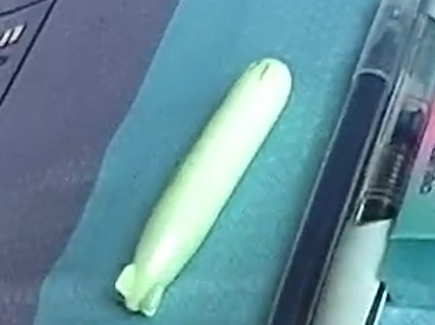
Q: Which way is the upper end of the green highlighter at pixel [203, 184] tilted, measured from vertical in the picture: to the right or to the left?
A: Right.
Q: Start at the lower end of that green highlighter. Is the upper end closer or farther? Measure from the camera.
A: Farther.
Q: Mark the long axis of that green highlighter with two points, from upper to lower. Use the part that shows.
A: [282, 61] and [130, 309]
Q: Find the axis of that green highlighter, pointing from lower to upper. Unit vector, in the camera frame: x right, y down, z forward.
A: x=0.49, y=-0.79, z=0.36
